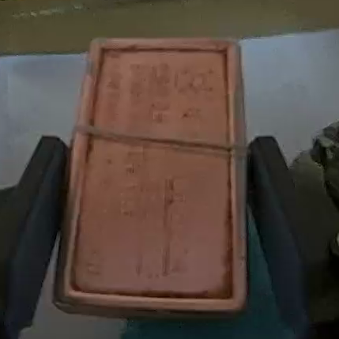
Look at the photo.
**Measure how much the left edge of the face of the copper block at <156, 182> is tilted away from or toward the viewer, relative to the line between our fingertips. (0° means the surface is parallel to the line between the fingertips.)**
away by 3°

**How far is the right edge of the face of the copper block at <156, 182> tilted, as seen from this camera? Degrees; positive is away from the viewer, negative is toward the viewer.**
-3

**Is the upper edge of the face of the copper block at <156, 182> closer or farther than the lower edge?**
farther

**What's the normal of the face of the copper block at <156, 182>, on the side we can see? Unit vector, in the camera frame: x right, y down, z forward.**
(-0.02, -0.40, -0.92)

